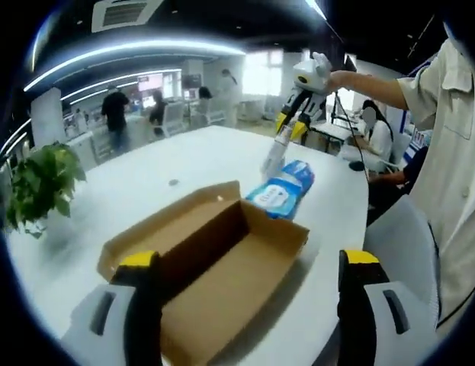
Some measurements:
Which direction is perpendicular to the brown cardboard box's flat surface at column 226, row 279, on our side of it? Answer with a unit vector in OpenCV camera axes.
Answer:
[0.04, -0.82, -0.57]
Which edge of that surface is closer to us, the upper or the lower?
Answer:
Lower
